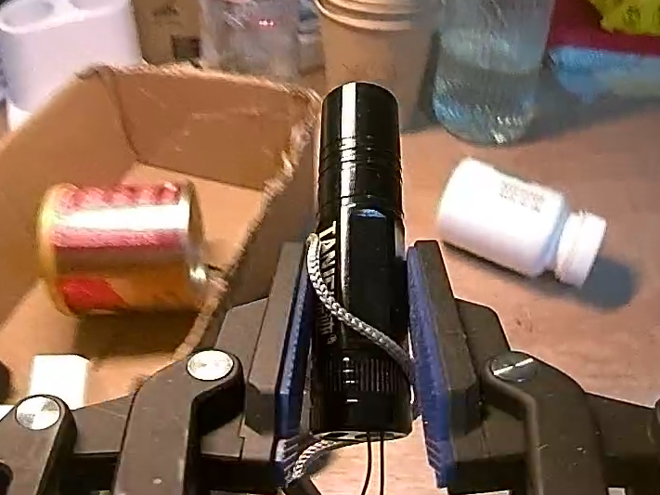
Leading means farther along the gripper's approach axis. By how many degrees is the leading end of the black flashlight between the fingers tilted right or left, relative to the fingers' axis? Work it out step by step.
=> Ends: upper (x=356, y=83); lower (x=362, y=439)
Axis, lower to upper (right, down, forward): (0.01, -0.90, 0.43)
Fingers: (0.04, -0.48, 0.87)
Result: 1 degree left.
